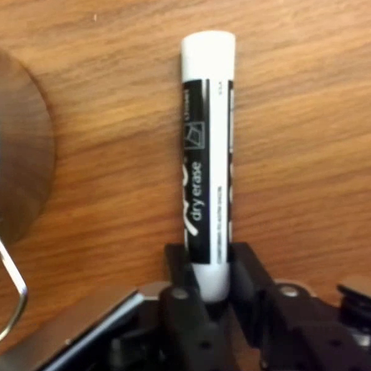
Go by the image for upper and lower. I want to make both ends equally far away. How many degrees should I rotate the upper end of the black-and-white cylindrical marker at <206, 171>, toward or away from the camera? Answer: turn it away from the camera by 1 degree
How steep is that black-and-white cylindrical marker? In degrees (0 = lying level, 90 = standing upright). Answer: 1 degree
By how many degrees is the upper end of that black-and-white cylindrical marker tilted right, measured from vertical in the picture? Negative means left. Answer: 0
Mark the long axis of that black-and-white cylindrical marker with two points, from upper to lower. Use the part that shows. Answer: <206, 31> and <207, 302>
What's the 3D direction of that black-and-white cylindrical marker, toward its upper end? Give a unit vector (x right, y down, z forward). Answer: x=-0.01, y=-1.00, z=-0.04
